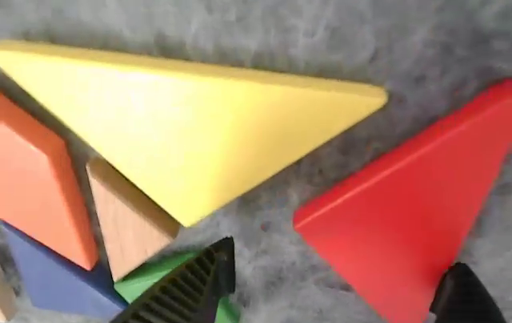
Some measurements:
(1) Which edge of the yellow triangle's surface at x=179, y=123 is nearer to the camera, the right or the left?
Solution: The right edge
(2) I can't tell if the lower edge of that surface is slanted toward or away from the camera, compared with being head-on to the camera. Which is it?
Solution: Away from the camera
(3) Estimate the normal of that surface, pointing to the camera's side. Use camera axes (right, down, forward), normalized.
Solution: x=-0.08, y=0.52, z=-0.85
